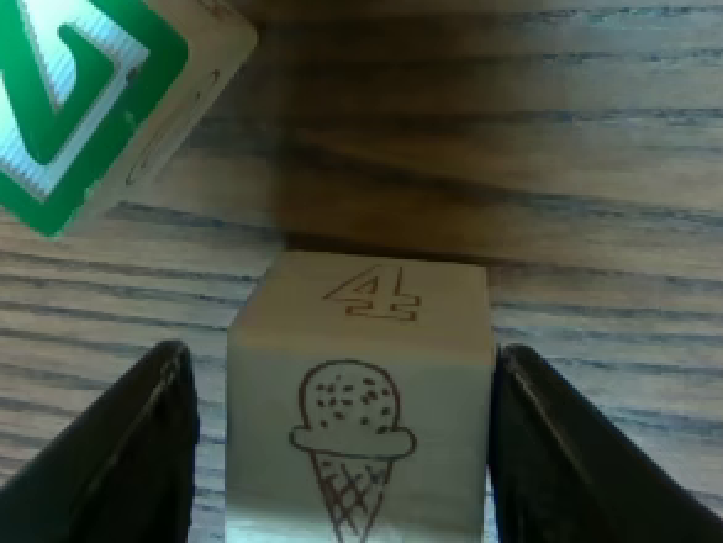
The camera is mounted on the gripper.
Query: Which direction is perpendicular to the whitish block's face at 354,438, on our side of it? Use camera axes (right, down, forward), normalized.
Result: x=-0.10, y=0.26, z=-0.96
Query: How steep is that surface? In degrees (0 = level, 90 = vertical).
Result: 4°.
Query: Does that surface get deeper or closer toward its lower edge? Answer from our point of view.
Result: Deeper.
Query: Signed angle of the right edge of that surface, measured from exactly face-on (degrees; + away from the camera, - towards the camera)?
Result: -7
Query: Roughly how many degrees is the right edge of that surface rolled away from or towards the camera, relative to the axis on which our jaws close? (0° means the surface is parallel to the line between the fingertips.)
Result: Towards by 7°.
